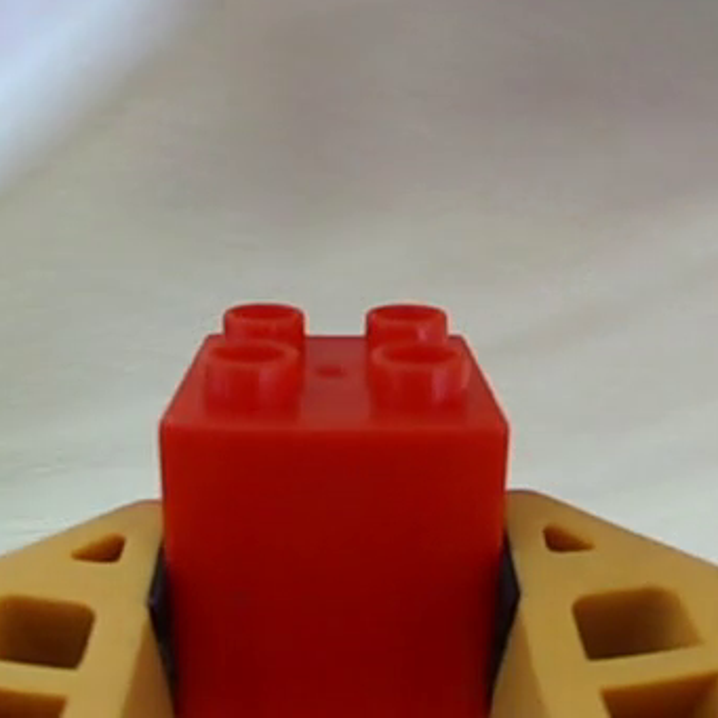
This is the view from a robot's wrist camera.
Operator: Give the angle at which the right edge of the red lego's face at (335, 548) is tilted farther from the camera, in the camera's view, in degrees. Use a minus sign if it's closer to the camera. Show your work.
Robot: Normal (right, down, forward): x=0.06, y=0.28, z=-0.96
Result: 2
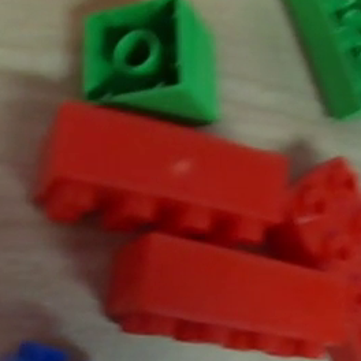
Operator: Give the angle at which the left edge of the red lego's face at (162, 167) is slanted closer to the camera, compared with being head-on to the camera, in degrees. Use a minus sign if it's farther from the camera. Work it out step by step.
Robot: Normal (right, down, forward): x=0.39, y=-0.20, z=-0.90
Result: 22
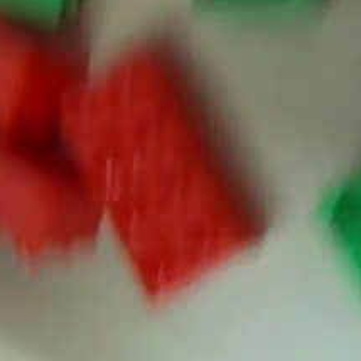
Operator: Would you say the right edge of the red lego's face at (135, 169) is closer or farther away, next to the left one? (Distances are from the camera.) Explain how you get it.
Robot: Normal (right, down, forward): x=-0.39, y=-0.03, z=-0.92
Result: closer
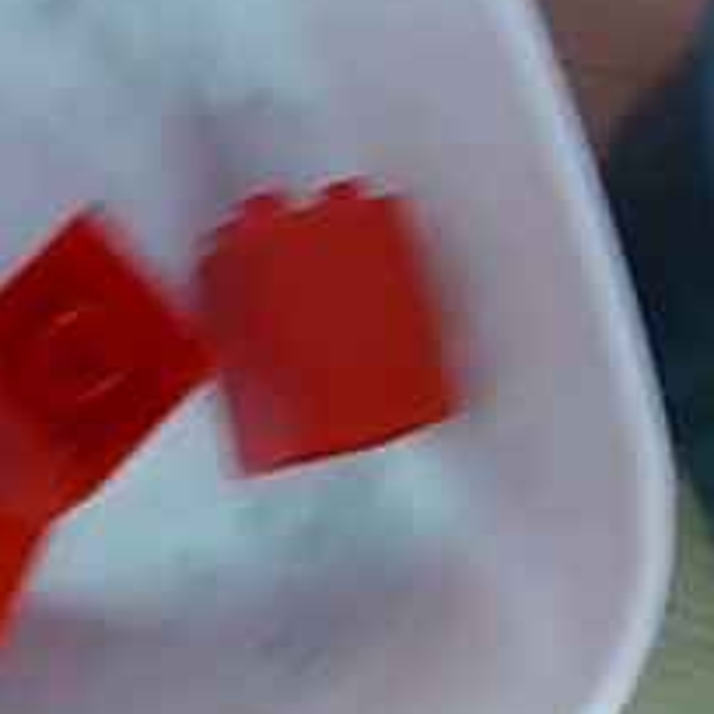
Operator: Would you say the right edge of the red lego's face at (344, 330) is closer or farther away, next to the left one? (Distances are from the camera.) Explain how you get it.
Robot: Normal (right, down, forward): x=0.41, y=-0.19, z=-0.89
Result: farther away
